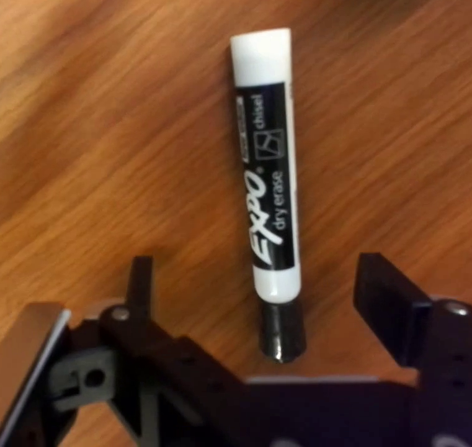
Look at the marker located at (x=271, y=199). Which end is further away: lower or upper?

lower

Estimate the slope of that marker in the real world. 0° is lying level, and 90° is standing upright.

4°

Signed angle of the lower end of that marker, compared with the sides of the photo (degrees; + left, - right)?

-4

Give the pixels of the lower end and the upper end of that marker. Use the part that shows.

(x=282, y=362) and (x=259, y=31)

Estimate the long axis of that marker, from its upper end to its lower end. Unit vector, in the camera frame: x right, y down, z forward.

[0.10, 0.90, 0.41]

